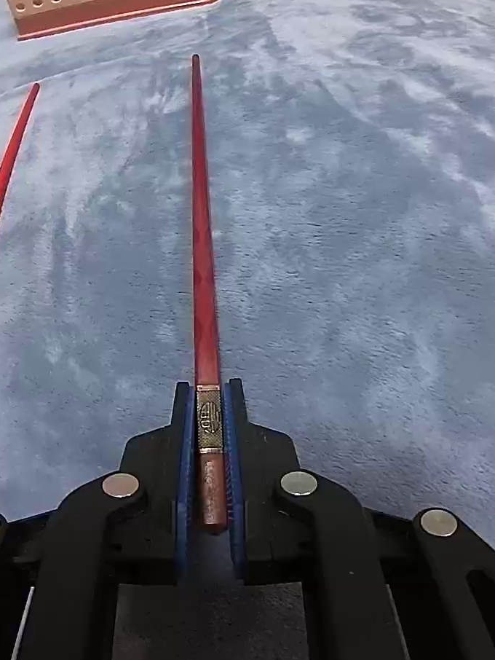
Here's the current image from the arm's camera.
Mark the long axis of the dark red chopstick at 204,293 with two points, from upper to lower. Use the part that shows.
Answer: 195,54 and 214,532
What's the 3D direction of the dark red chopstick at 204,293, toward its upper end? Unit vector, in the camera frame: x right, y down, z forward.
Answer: (-0.09, -0.85, 0.51)
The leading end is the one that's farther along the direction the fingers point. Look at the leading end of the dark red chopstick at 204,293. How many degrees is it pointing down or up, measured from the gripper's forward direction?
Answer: 38° up
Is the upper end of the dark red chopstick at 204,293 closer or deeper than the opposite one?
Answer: Deeper
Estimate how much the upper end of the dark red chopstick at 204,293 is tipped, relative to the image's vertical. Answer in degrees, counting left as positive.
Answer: 2
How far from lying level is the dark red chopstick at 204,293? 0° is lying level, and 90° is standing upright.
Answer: 2°
